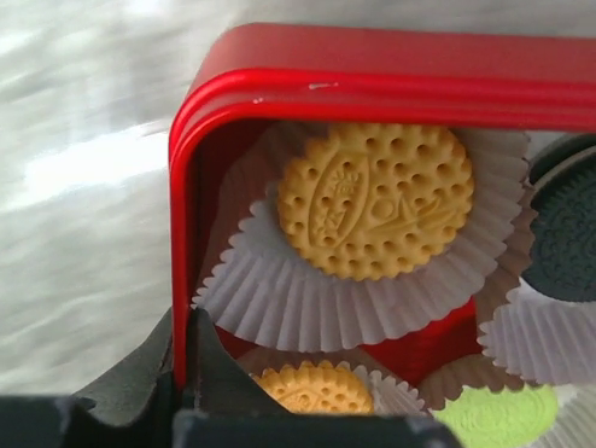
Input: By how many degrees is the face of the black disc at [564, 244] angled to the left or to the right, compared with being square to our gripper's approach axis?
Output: 8 deg to the left
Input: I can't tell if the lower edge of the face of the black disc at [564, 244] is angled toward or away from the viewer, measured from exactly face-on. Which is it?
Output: away from the viewer
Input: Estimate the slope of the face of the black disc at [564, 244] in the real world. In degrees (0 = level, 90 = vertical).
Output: 4 deg
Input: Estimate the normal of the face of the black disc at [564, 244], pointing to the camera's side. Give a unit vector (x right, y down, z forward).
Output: [0.03, 0.43, -0.90]
